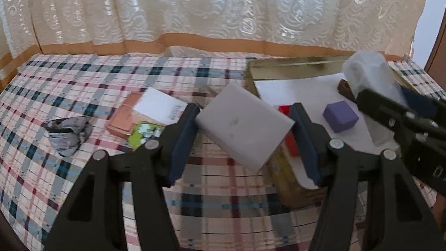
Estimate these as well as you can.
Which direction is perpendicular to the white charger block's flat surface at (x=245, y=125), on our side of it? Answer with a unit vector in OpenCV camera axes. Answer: [-0.17, -0.28, -0.95]
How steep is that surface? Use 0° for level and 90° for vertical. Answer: 24 degrees
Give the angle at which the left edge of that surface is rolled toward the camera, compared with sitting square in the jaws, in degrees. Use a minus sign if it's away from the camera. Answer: -5
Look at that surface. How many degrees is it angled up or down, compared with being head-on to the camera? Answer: up by 16 degrees
